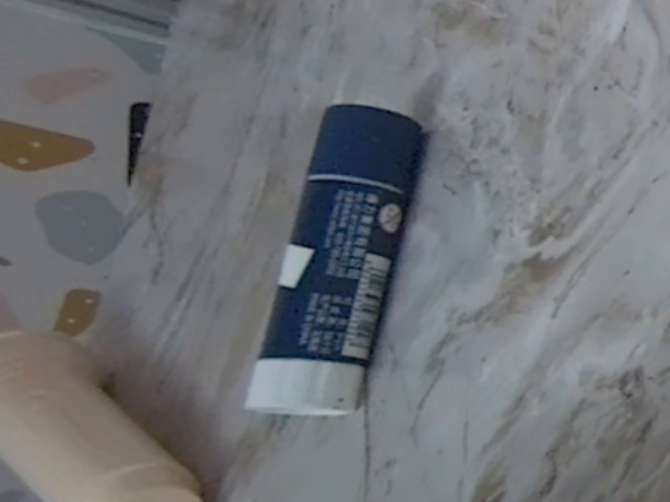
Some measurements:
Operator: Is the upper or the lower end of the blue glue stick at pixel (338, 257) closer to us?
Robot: lower
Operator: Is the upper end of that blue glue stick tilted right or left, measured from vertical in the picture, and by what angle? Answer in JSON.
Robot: {"direction": "right", "degrees": 14}
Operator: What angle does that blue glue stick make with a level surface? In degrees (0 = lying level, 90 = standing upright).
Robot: 1 degree
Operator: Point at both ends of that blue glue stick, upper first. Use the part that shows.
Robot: (375, 107) and (300, 414)
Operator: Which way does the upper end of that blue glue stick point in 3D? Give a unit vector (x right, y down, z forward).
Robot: [0.17, -0.97, 0.18]
